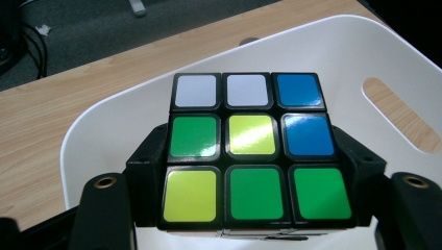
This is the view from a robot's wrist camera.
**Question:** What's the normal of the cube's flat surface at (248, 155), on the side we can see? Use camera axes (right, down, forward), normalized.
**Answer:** (-0.01, -0.51, -0.86)

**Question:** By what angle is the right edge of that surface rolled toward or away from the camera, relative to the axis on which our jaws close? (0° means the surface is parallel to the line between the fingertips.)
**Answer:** 0°

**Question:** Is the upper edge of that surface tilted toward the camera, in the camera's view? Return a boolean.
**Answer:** false

